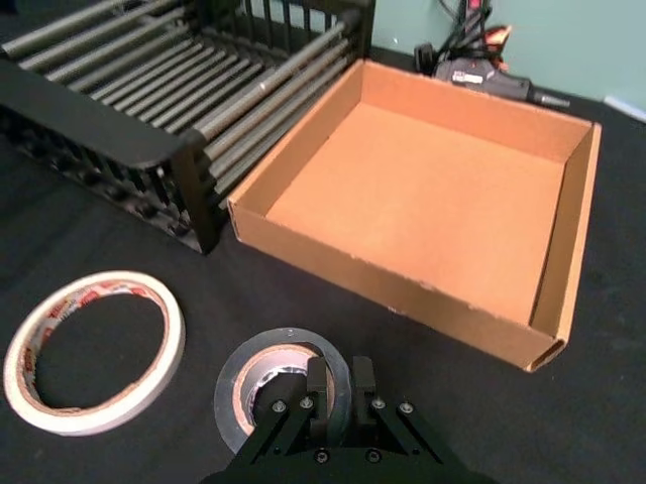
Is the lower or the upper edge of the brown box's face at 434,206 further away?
upper
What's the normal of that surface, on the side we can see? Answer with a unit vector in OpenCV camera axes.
(0.00, -0.62, -0.78)
